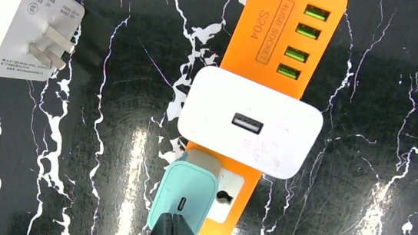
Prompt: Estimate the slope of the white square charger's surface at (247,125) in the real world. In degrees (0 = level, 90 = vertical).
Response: 1 degree

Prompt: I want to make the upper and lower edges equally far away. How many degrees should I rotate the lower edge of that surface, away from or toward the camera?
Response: Turn it toward the camera by 5 degrees

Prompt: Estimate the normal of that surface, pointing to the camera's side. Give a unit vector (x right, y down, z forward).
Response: x=-0.11, y=0.05, z=-0.99

